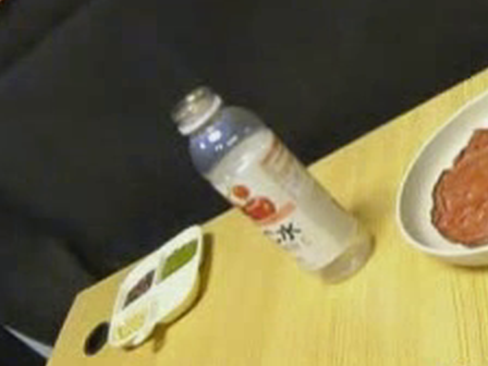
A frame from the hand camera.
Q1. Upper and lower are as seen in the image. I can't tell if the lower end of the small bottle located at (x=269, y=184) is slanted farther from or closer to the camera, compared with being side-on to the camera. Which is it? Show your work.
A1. Ends: lower (x=357, y=270); upper (x=187, y=93)
Axis, upper to lower (right, down, forward): x=0.65, y=0.73, z=0.23
Result: farther

